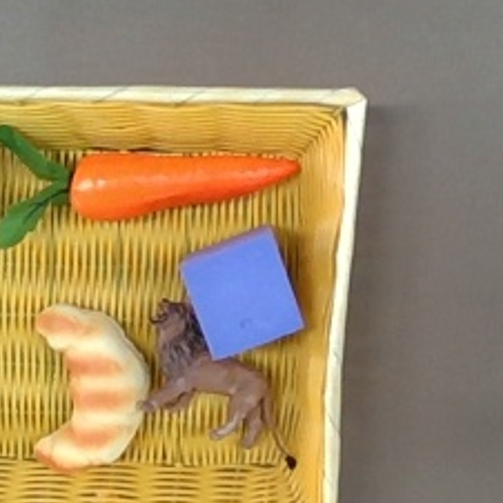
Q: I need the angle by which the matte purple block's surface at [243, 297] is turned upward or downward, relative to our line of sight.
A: 6 deg downward.
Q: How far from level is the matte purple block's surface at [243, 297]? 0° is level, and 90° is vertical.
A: 6 deg.
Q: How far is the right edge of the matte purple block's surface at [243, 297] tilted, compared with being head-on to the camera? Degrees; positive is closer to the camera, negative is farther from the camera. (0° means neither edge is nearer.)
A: 6
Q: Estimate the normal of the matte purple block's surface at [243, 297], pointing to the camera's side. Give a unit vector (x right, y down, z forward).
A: x=-0.10, y=0.05, z=-0.99
